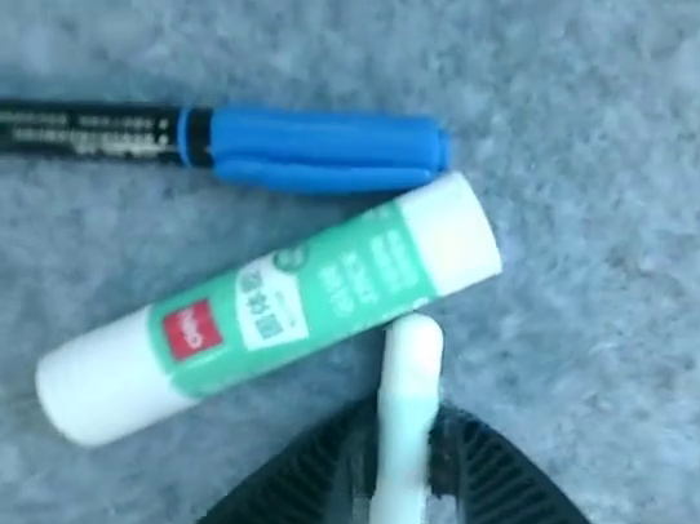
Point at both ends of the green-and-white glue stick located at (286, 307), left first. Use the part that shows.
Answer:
(46, 412) and (486, 219)
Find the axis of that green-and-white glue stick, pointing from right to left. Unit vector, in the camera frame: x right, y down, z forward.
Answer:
x=-0.91, y=0.41, z=0.12
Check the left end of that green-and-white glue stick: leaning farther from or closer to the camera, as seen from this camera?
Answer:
farther
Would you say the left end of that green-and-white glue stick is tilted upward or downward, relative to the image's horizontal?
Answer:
down
